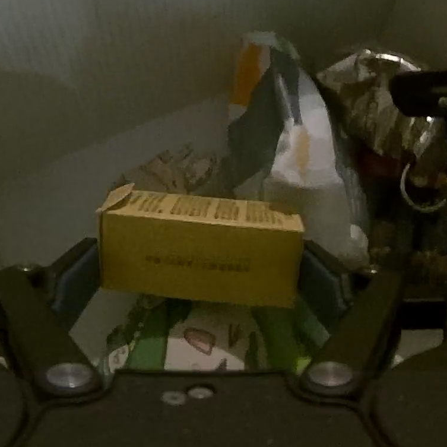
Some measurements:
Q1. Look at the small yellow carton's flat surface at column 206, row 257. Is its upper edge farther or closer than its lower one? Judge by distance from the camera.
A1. Closer

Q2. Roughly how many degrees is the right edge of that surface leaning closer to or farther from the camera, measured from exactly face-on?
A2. Closer by 8°

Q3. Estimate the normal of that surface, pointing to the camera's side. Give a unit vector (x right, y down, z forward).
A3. (-0.09, 0.27, -0.96)

